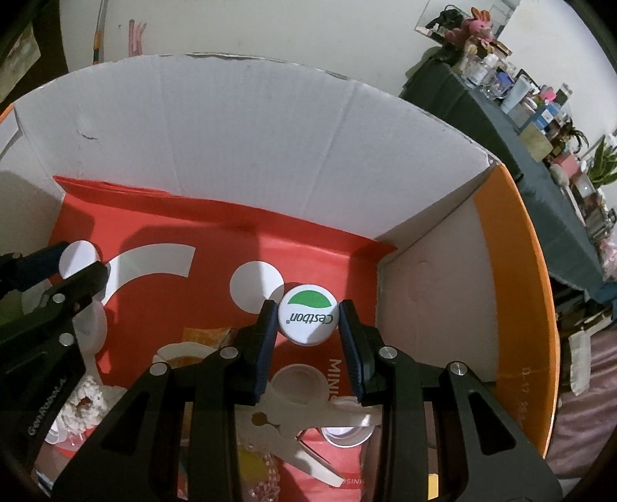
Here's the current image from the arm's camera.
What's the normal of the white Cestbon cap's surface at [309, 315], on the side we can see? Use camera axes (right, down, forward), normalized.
[0.00, -0.41, -0.91]
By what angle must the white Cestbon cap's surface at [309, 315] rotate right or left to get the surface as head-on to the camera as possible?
0 degrees.
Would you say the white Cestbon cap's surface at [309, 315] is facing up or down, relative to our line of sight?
Up.
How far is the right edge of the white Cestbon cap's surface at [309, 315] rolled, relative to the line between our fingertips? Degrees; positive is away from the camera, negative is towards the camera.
-1
